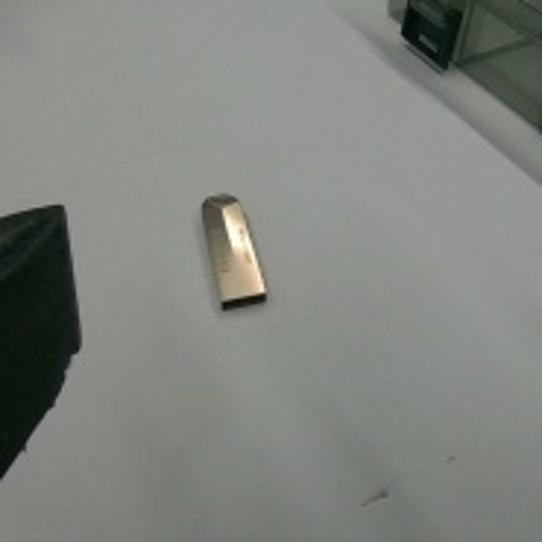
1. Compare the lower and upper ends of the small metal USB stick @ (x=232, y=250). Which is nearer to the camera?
The lower end
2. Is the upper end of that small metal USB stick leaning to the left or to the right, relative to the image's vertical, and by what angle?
15 degrees to the left
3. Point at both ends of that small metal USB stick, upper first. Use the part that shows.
(x=217, y=195) and (x=247, y=305)
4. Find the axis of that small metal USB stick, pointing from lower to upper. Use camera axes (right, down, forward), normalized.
x=-0.25, y=-0.76, z=0.60
